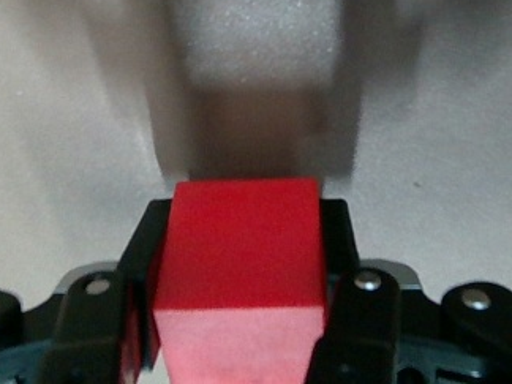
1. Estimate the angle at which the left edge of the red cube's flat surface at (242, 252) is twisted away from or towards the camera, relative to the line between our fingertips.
0°
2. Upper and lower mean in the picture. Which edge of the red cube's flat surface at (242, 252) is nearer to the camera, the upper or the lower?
The lower edge
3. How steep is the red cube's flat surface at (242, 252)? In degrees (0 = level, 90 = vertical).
88°
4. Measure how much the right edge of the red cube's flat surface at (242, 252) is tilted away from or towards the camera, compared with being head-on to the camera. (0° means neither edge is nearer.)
4° towards the camera
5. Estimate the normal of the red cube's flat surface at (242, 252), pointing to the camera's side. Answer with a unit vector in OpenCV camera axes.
x=-0.04, y=-0.65, z=-0.76
